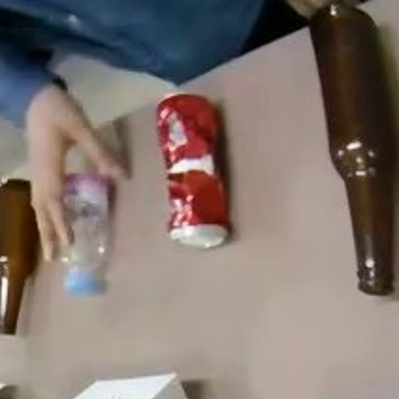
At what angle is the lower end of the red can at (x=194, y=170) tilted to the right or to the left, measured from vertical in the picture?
8 deg right.
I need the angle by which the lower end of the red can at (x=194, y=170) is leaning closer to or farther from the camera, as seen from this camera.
24 deg closer.
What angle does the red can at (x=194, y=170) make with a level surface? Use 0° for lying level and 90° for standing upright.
3 deg.
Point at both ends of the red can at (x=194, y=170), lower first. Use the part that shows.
(x=203, y=247) and (x=182, y=94)
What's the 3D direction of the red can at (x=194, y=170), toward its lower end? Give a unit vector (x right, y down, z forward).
x=0.07, y=0.93, z=-0.37
